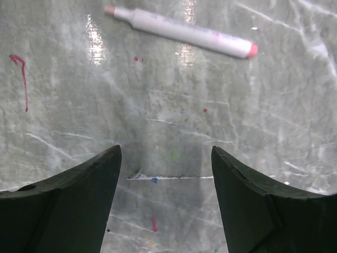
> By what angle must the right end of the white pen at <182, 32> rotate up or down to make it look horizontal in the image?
turn it up by 17 degrees
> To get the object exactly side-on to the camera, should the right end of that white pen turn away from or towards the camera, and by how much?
turn it towards the camera by 5 degrees
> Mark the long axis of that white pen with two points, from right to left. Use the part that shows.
<256, 54> and <104, 8>
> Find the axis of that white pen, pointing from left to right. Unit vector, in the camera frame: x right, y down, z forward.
x=0.97, y=0.23, z=0.13
